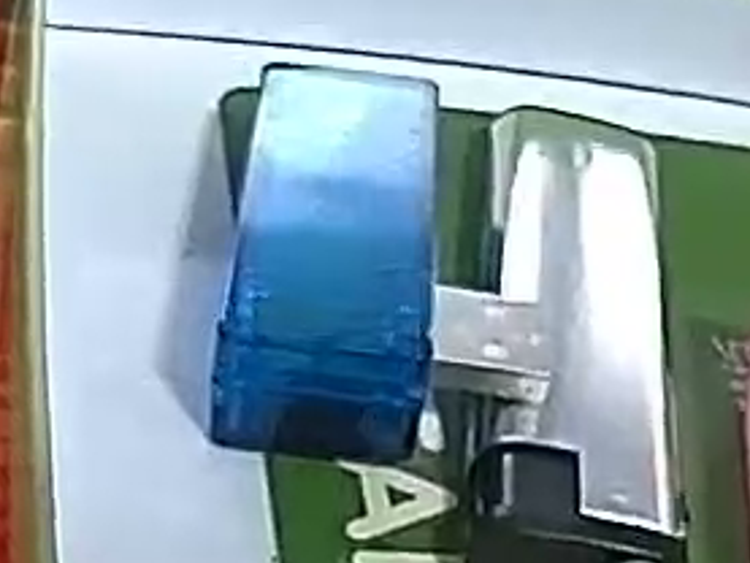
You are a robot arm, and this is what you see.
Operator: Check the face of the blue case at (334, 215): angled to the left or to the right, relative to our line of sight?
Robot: Right.
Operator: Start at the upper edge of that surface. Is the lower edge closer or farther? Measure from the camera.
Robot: Closer.
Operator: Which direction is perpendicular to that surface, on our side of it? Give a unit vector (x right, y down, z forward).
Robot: (0.16, -0.74, -0.65)
